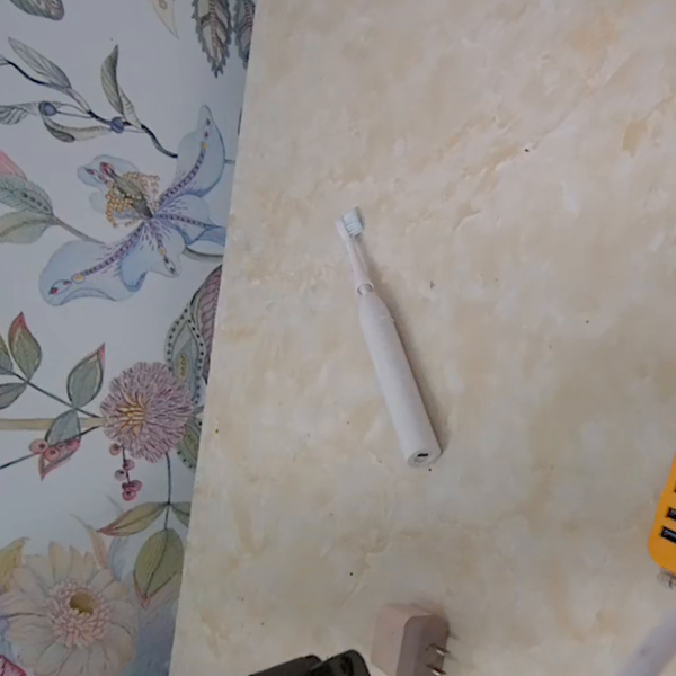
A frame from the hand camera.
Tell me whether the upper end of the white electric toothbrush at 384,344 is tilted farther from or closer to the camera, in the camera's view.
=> farther
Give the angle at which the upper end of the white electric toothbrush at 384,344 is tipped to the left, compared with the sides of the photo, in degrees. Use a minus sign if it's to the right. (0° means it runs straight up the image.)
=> 19
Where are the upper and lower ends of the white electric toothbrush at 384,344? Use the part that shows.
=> 339,214 and 427,466
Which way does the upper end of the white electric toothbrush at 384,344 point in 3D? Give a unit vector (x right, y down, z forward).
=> (-0.21, -0.71, 0.67)
